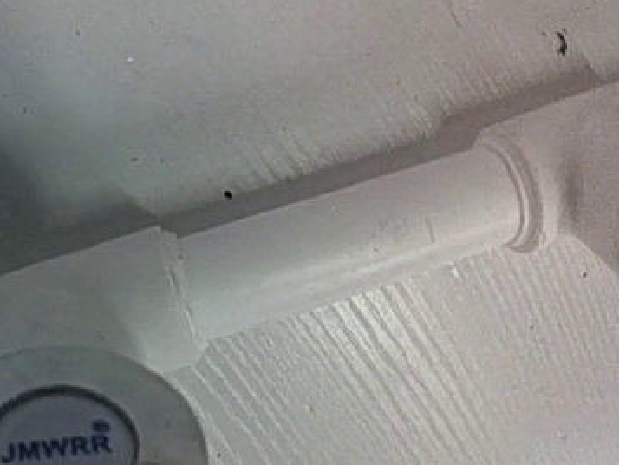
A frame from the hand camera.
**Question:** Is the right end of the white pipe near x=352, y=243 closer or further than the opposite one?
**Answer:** further

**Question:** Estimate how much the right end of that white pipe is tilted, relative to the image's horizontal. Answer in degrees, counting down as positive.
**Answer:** -19

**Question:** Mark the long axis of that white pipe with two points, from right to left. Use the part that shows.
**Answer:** x=516, y=184 and x=186, y=296

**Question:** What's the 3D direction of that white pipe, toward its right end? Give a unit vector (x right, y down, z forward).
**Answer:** [0.94, -0.30, 0.16]

